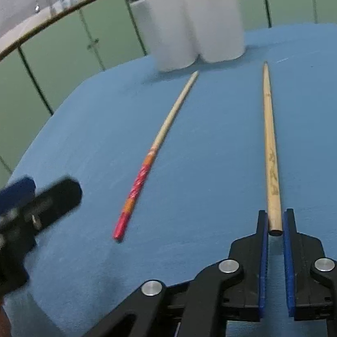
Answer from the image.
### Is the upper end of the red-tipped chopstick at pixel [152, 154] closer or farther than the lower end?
farther

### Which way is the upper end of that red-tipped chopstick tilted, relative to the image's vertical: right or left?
right

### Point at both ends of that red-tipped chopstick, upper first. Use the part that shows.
[197, 71] and [116, 240]

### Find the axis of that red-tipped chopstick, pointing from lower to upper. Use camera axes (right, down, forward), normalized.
x=0.30, y=-0.74, z=0.60

